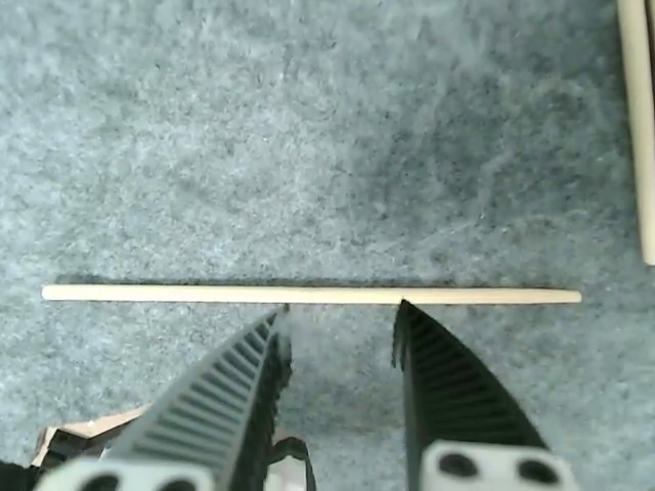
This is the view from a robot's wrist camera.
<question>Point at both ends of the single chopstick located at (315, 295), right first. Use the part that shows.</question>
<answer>(581, 298) and (42, 293)</answer>
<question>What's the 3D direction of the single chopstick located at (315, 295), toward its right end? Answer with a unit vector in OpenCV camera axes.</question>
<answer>(1.00, 0.01, 0.01)</answer>
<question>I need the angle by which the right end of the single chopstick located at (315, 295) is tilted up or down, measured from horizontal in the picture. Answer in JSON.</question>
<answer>{"direction": "down", "degrees": 1}</answer>
